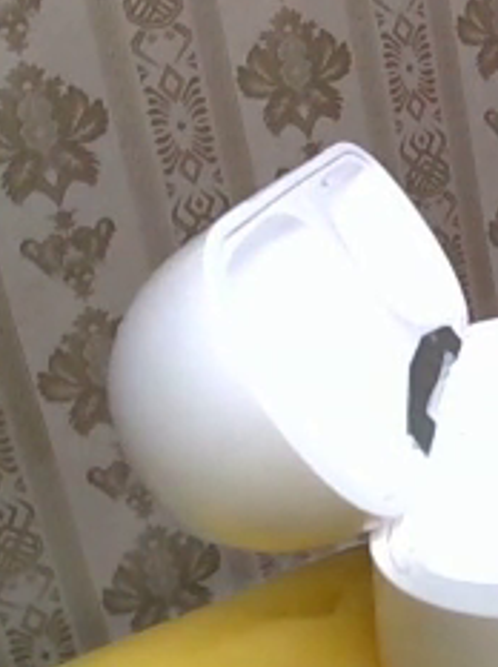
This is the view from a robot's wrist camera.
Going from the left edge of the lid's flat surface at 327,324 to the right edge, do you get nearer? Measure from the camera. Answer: No
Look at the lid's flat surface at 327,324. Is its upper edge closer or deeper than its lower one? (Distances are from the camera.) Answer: Deeper
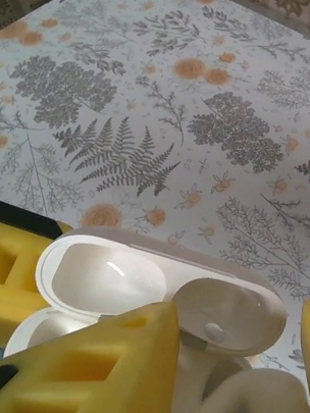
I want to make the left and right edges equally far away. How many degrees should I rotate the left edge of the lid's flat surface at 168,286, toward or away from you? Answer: Turn it toward me by 4°
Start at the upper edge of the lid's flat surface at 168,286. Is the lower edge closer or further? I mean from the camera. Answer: Further
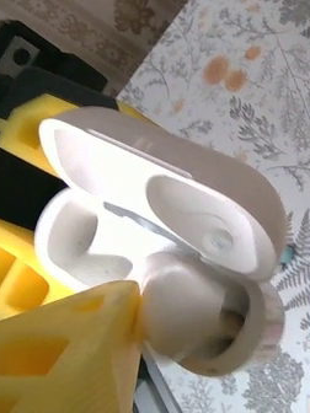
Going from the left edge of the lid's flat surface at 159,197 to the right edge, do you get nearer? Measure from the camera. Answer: Yes
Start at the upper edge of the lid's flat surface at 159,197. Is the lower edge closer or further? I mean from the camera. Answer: Further
